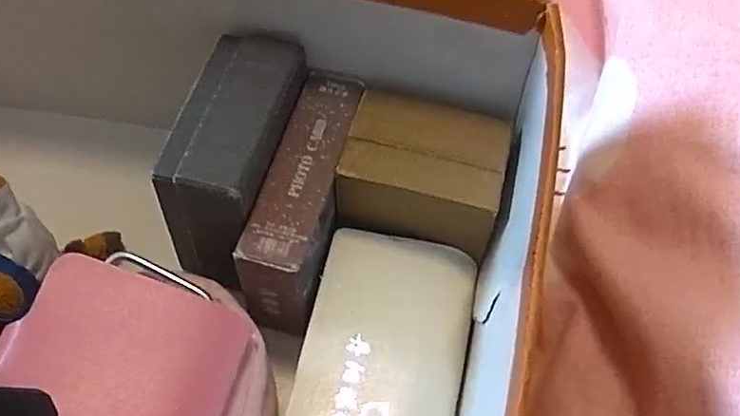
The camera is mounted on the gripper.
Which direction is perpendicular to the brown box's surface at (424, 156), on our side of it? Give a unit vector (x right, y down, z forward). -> [0.02, -0.53, -0.85]
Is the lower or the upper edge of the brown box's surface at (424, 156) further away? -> Upper.
